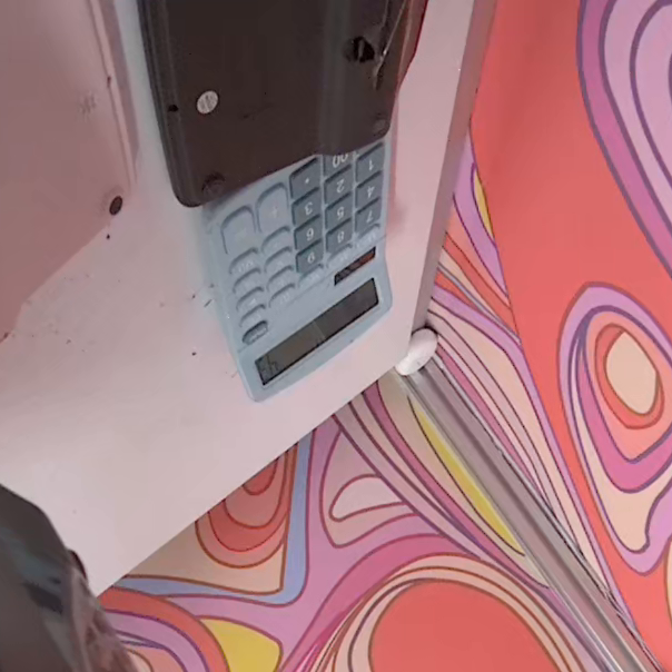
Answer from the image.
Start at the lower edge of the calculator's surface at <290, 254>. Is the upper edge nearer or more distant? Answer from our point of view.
Nearer.

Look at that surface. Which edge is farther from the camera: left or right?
Right.

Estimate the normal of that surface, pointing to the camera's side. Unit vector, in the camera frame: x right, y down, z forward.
(0.57, 0.65, -0.50)

